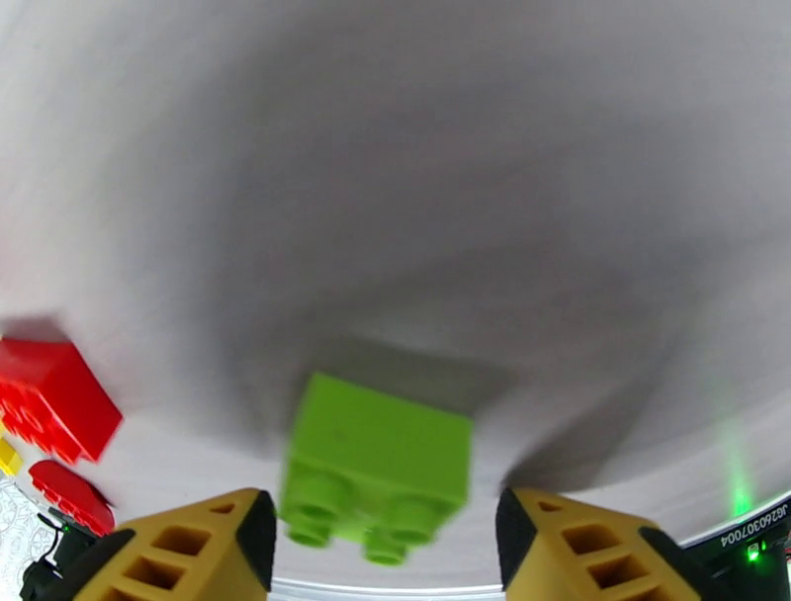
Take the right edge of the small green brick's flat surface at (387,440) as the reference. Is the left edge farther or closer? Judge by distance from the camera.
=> closer
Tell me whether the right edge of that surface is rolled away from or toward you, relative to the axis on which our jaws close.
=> away from me
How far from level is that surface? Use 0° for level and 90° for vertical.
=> 85 degrees
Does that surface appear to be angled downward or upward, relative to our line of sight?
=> upward
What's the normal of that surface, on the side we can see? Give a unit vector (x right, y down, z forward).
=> (0.23, -0.72, -0.66)
